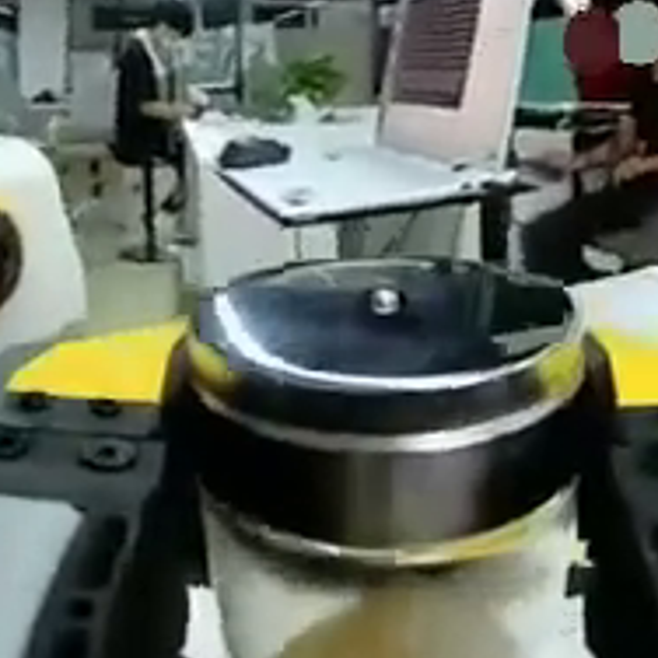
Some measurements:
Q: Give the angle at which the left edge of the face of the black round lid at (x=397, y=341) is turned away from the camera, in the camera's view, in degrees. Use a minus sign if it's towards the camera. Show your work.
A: Normal (right, down, forward): [-0.04, -0.89, -0.45]
Result: 2
